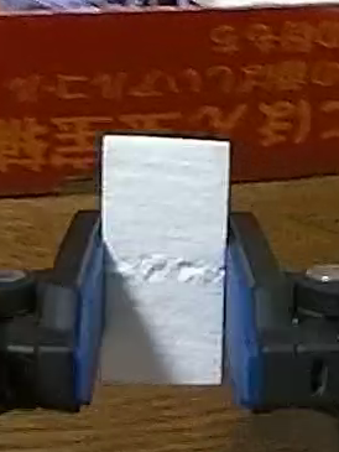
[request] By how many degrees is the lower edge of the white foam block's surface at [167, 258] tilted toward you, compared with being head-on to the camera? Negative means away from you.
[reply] -11
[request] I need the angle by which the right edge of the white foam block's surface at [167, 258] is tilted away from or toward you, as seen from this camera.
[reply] 0°
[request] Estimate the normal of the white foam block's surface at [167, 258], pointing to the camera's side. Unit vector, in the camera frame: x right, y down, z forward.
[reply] [0.00, 0.16, -0.99]
